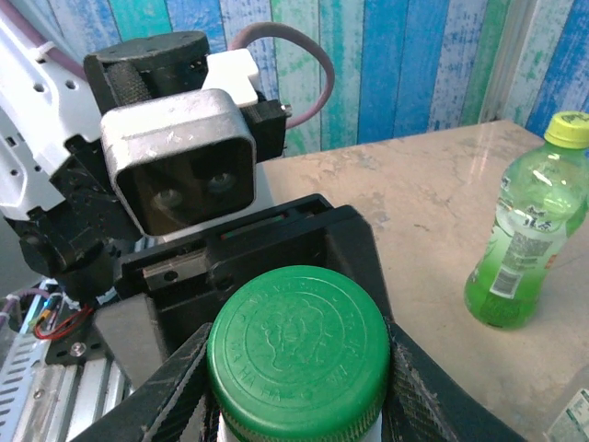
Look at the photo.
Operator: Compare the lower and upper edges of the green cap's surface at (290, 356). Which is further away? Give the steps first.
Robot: Normal (right, down, forward): [-0.06, -0.64, -0.77]
Result: the upper edge
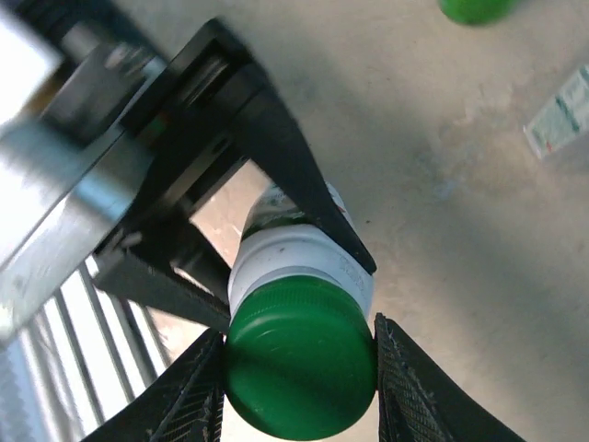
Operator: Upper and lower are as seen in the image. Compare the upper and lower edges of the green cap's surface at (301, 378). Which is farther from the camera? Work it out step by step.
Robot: Normal (right, down, forward): [-0.04, 0.21, -0.98]
Result: the lower edge
